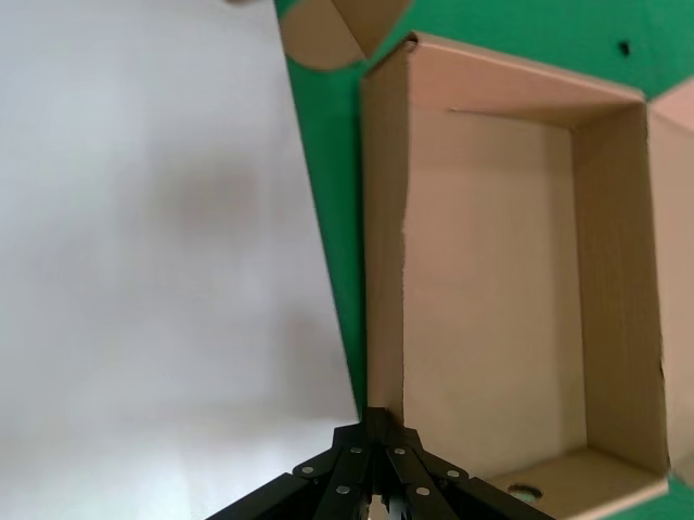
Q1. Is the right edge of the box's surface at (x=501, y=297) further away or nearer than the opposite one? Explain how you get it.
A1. Normal (right, down, forward): [0.39, -0.04, -0.92]
Result: further away

